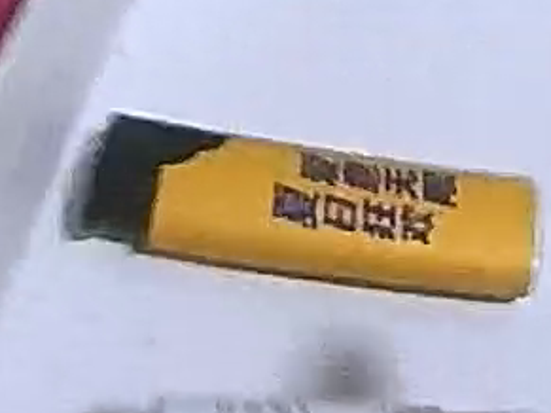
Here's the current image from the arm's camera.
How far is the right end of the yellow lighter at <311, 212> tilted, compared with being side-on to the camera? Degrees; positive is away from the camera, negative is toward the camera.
2
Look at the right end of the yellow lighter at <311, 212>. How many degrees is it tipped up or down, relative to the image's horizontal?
9 degrees down
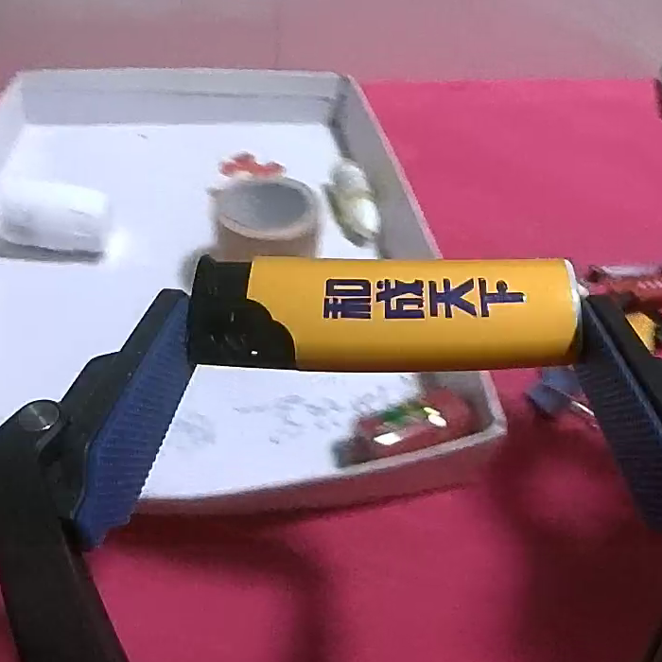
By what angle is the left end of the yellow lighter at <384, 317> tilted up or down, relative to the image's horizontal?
0 degrees
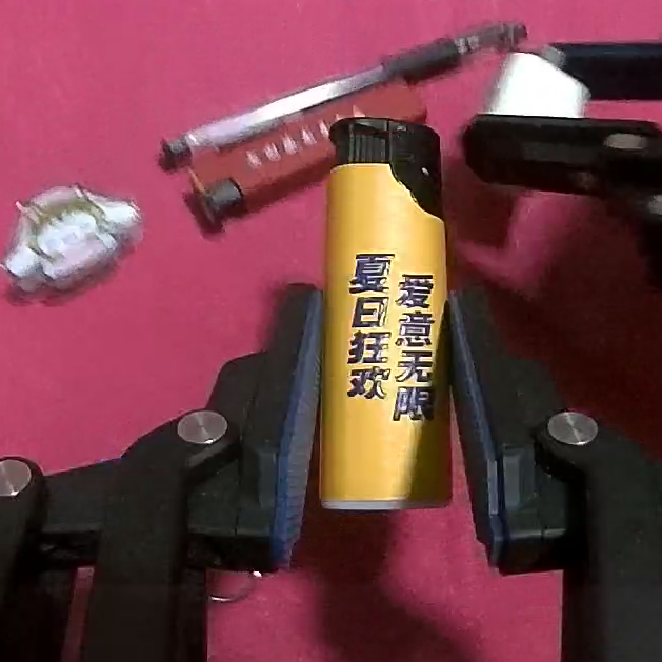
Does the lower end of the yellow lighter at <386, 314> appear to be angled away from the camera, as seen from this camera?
nope
